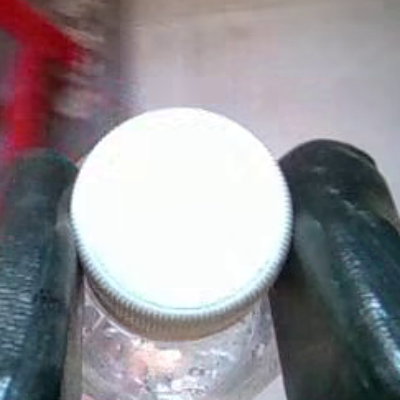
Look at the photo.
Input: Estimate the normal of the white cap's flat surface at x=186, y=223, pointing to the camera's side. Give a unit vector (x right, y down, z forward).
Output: x=0.04, y=-0.45, z=-0.89
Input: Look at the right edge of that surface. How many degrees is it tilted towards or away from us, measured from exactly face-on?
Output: away by 1 degree
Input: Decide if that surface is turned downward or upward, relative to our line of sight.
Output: up
